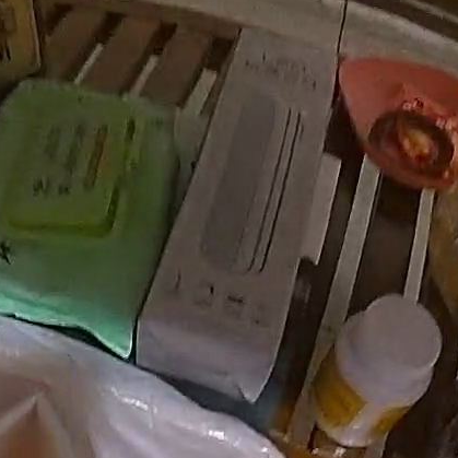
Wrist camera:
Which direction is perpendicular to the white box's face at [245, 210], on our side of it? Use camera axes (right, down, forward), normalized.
(0.15, -0.60, -0.79)
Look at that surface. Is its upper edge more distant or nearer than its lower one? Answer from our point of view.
More distant.
